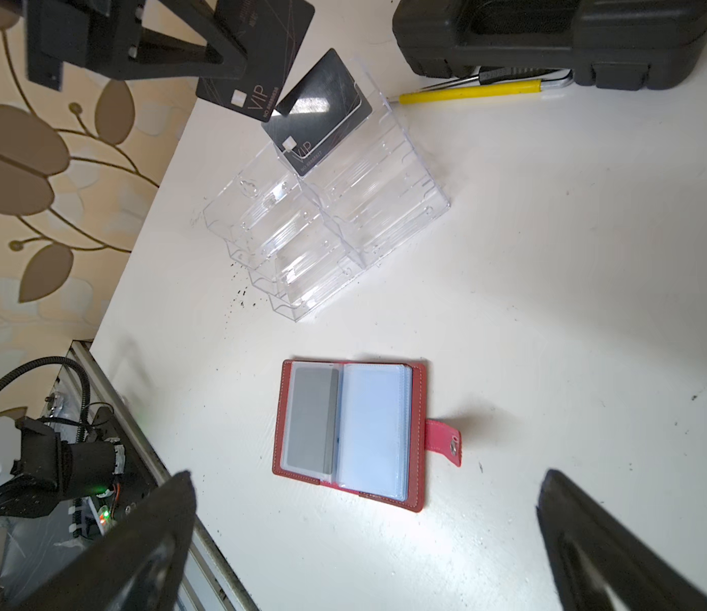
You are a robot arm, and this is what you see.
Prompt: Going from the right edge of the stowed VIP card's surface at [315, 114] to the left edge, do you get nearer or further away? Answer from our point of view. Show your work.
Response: Normal (right, down, forward): (-0.16, 0.36, -0.92)
Result: Further away

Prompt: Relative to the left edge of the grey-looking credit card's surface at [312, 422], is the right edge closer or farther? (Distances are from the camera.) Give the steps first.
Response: Normal (right, down, forward): (-0.56, -0.23, -0.80)
Result: Closer

